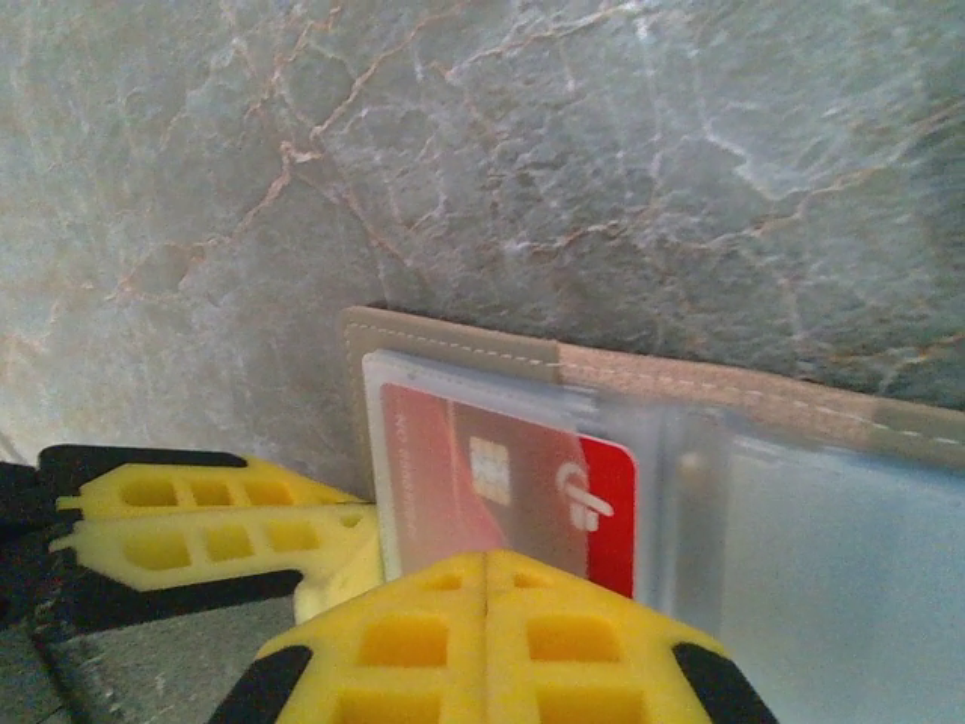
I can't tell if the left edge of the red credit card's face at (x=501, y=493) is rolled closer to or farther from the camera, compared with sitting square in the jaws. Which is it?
farther from the camera
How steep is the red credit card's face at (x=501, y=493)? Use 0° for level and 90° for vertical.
2°
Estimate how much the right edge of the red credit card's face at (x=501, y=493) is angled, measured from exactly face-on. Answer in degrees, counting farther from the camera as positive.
-41
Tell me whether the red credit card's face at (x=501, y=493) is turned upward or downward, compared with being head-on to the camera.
downward
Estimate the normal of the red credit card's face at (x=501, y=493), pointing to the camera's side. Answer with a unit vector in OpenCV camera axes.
(-0.62, 0.22, -0.75)
